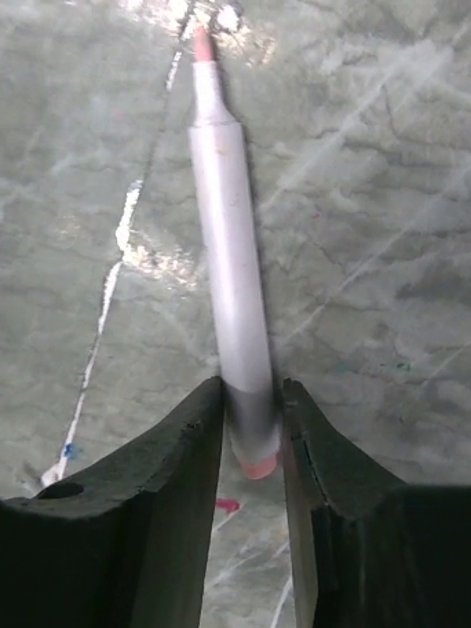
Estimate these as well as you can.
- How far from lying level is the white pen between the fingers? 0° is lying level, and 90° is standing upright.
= 3 degrees.
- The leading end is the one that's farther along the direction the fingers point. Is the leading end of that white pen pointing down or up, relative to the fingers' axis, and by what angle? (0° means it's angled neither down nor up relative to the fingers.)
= 56 degrees up.
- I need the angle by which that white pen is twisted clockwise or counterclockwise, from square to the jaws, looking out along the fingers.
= 8 degrees counterclockwise.
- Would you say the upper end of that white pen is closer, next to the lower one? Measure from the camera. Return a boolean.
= True
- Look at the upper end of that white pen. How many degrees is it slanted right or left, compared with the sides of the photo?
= 8 degrees left.
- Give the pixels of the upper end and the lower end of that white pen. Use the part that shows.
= x=201, y=26 and x=260, y=478
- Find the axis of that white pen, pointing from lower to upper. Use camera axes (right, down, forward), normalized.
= (-0.13, -0.96, -0.24)
